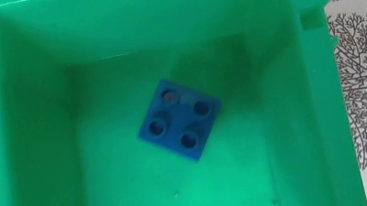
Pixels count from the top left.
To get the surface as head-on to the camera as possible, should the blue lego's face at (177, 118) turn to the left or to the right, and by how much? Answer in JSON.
{"turn": "right", "degrees": 1}
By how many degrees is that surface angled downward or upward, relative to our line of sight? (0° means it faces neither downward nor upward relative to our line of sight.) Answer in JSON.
{"direction": "up", "degrees": 9}
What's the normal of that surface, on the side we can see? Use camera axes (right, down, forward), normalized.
[0.00, -0.20, -0.98]
